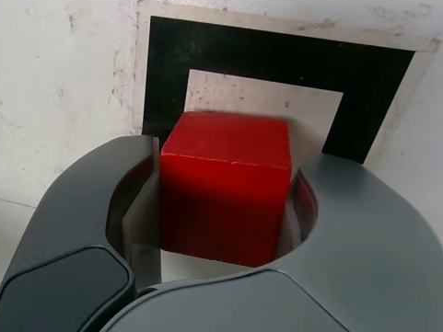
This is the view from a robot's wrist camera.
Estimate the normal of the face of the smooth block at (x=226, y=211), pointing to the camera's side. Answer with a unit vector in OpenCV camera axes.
(-0.10, 0.31, -0.95)
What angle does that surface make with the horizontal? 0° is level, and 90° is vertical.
10 deg.
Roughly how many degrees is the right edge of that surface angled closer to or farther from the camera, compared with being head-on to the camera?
6 deg closer.
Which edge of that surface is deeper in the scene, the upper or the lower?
Lower.
